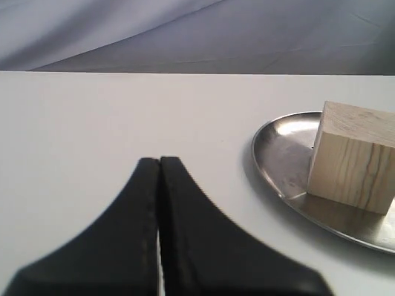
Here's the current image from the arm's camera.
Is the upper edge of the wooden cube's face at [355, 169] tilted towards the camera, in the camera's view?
yes
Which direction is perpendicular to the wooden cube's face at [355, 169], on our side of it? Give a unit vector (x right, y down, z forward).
(-0.39, 0.49, -0.78)
